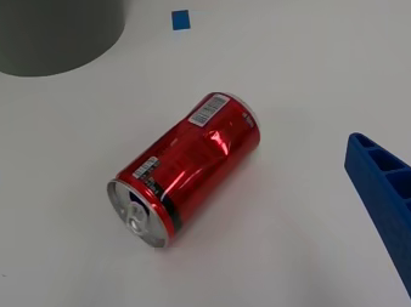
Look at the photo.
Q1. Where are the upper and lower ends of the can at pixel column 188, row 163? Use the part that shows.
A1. column 244, row 103 and column 127, row 226

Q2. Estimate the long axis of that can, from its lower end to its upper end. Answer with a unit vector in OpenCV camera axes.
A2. [0.61, -0.63, 0.48]

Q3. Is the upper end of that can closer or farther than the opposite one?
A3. Farther.

